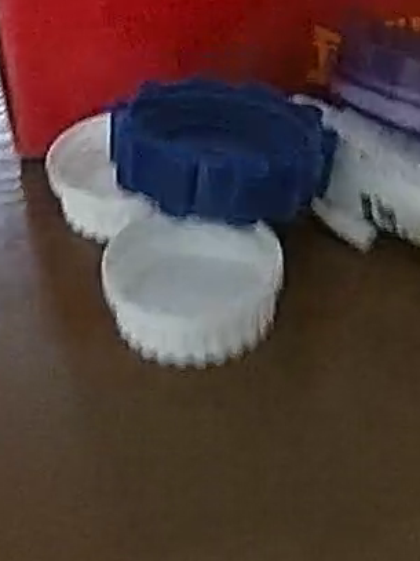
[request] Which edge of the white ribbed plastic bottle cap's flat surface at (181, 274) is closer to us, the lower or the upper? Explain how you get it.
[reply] Normal (right, down, forward): x=-0.04, y=-0.51, z=-0.86
Result: the lower edge
